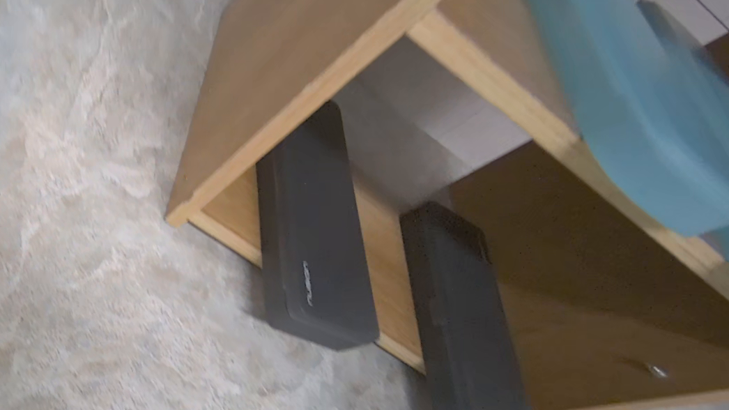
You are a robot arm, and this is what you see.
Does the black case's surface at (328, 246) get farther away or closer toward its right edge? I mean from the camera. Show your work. Normal (right, down, forward): x=0.73, y=-0.48, z=-0.48
Result: farther away
